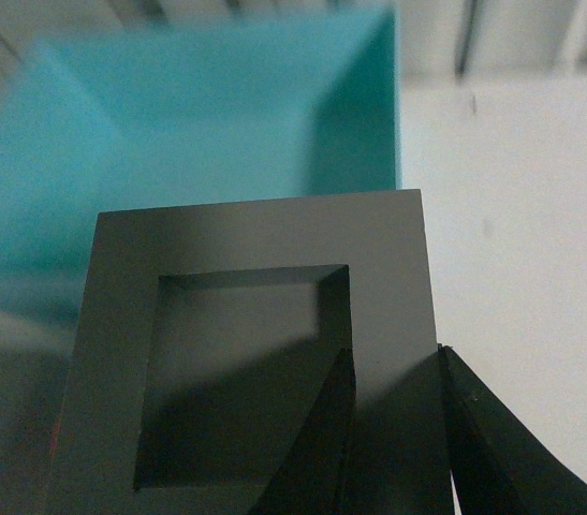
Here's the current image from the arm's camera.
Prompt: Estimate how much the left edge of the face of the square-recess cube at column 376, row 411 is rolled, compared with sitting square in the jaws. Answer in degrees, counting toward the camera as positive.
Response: -8

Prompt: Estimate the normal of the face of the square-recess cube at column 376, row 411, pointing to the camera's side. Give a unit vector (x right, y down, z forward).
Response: [-0.23, -0.38, -0.89]

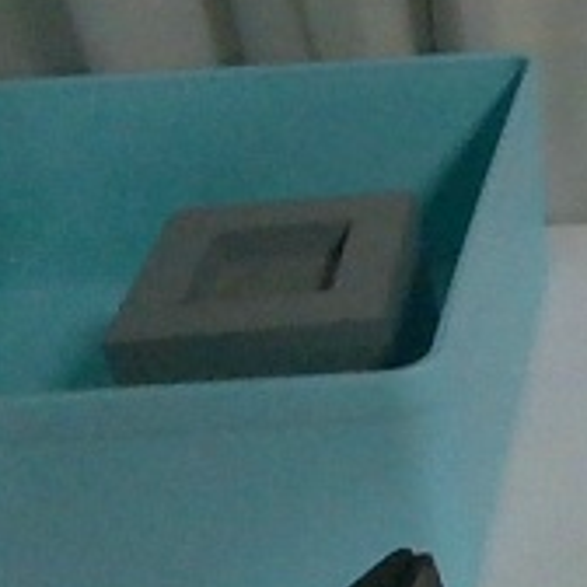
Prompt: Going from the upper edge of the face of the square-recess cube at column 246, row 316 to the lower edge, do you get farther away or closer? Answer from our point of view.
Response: Closer.

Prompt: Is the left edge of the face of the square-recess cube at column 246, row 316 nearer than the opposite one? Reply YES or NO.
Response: NO

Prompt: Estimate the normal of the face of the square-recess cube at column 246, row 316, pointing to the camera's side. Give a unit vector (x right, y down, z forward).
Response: [-0.19, -0.83, -0.52]

